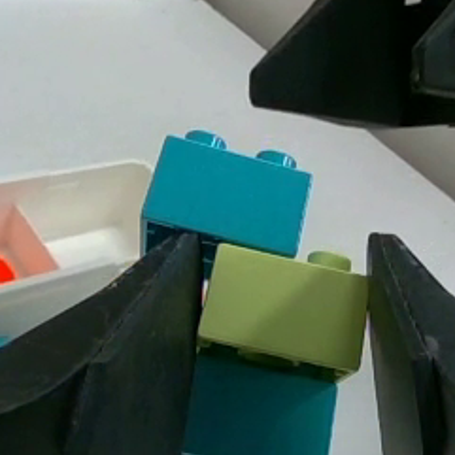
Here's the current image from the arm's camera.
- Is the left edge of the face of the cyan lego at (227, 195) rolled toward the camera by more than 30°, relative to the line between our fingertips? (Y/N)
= N
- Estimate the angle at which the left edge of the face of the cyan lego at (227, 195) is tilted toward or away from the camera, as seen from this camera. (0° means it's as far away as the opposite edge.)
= Toward the camera by 7°.
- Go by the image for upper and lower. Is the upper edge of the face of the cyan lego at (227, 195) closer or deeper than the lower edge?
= Deeper.
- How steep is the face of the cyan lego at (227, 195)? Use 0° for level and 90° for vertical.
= 34°.
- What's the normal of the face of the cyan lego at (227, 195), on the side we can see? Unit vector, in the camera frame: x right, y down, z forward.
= (0.11, -0.30, -0.95)
